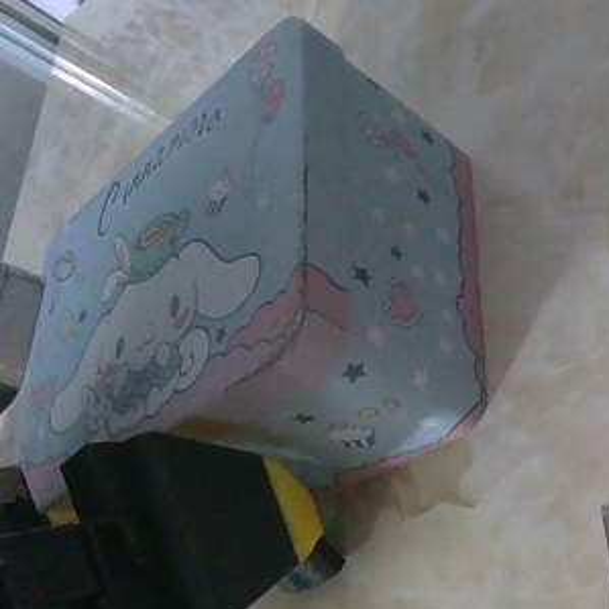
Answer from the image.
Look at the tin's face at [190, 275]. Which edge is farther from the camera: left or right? Left.
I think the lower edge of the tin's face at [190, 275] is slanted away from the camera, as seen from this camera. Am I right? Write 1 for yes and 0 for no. 0
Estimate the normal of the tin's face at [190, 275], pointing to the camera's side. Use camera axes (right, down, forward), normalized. [-0.79, -0.37, -0.49]
